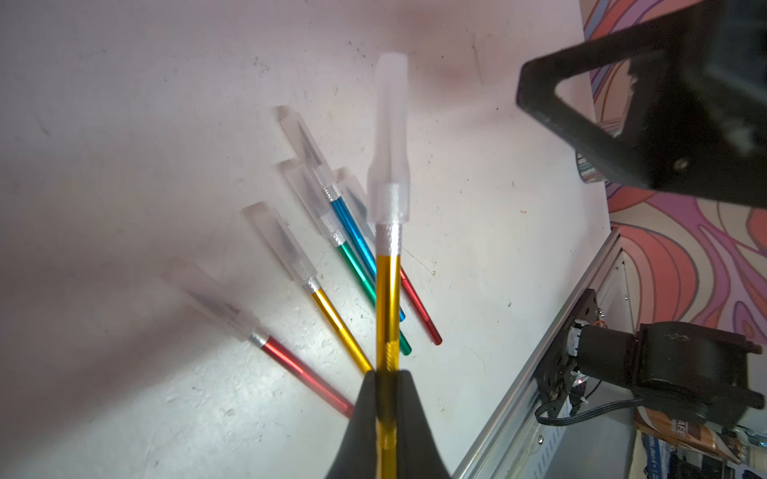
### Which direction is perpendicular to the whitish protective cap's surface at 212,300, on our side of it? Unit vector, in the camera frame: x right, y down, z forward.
[0.59, 0.00, -0.81]

